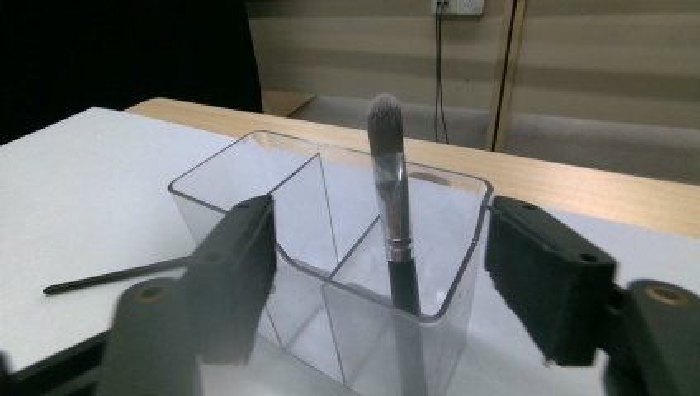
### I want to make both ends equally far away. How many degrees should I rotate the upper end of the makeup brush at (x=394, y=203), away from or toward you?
Turn it away from me by 6 degrees.

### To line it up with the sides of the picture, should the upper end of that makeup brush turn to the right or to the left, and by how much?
Turn it right by 7 degrees.

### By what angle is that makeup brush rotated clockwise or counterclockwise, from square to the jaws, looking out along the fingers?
CCW by 8 degrees.

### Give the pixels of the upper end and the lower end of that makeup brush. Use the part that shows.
(x=380, y=94) and (x=408, y=315)

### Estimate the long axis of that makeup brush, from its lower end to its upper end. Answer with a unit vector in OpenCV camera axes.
[-0.13, -0.99, -0.07]

